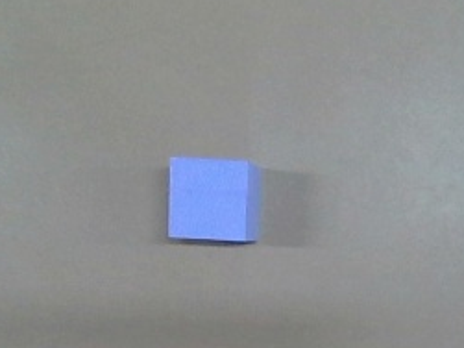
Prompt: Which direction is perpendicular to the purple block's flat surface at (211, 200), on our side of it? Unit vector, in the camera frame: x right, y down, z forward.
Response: x=-0.20, y=-0.06, z=-0.98

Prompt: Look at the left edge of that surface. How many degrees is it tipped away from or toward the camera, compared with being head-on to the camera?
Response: 13° away from the camera

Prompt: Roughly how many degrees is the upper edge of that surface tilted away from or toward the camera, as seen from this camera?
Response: 1° away from the camera

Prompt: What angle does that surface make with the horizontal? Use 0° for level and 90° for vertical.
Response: 0°

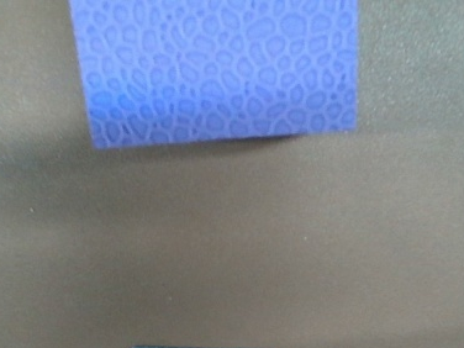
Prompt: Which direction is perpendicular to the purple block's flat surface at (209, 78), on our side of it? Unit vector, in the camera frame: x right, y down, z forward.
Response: x=-0.06, y=0.10, z=-0.99

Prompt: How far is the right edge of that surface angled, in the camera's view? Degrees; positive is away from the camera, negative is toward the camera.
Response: -6

